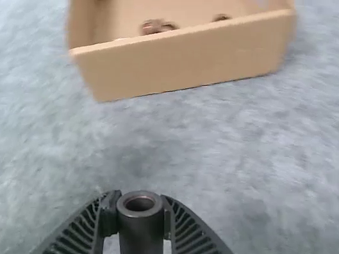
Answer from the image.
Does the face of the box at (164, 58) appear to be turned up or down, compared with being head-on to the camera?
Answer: down
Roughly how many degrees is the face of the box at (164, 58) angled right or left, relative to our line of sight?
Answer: right by 9 degrees
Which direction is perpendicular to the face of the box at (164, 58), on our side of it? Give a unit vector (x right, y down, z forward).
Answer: [0.13, 0.79, -0.59]
